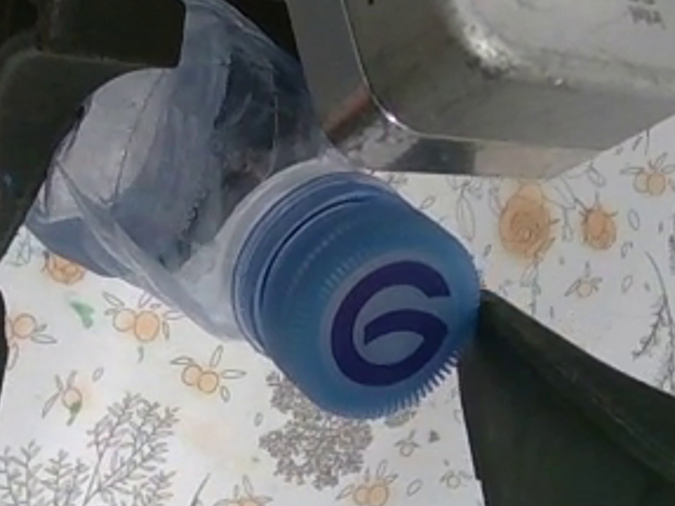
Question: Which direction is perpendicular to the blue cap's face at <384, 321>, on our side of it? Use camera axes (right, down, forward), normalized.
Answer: x=0.46, y=0.40, z=-0.79

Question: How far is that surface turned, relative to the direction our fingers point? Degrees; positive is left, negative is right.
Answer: -25

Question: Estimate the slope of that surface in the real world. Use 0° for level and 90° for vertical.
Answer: 23 degrees.

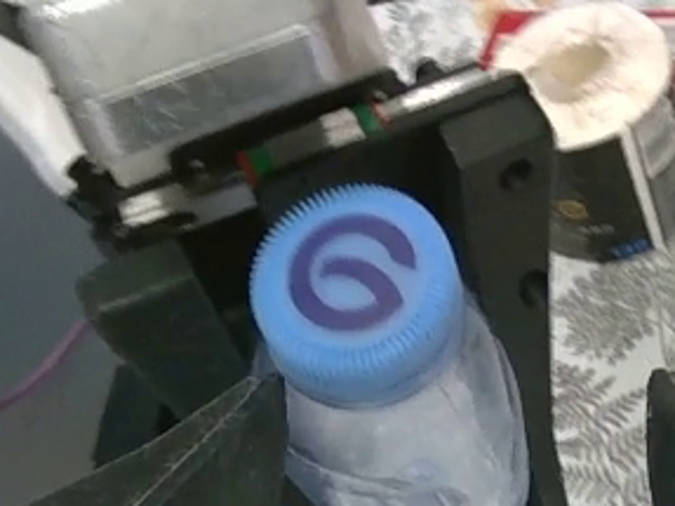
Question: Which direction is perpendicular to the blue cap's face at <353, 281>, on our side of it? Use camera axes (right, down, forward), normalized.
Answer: x=-0.19, y=-0.36, z=-0.91

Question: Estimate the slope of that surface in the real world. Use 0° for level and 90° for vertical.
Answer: 20 degrees.

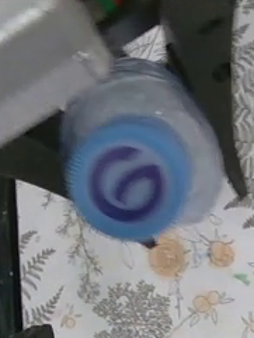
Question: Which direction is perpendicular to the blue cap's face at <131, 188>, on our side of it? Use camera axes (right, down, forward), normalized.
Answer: x=-0.11, y=0.20, z=-0.97

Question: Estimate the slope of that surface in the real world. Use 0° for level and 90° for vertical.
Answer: 20 degrees.

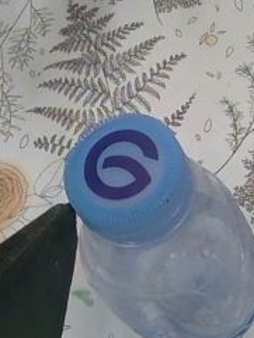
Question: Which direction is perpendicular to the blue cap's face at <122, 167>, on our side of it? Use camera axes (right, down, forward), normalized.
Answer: x=-0.25, y=-0.44, z=-0.86

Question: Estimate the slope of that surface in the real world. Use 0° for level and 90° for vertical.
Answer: 7 degrees.

